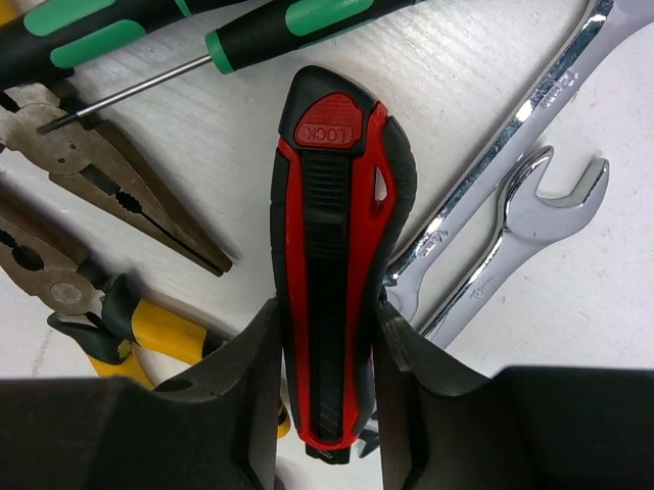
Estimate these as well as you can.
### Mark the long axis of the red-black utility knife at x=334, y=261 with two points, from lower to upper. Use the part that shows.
x=328, y=462 and x=340, y=67

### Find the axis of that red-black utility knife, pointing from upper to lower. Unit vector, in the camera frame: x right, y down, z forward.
(-0.02, 0.89, 0.46)

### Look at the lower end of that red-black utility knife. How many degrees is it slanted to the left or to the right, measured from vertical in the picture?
2° left

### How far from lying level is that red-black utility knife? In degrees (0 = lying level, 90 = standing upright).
4°

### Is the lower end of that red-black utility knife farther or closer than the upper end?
farther

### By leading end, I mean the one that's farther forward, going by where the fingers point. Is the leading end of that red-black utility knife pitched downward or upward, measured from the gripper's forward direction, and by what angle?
70° up

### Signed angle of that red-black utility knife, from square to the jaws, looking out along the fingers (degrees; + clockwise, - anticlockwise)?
2

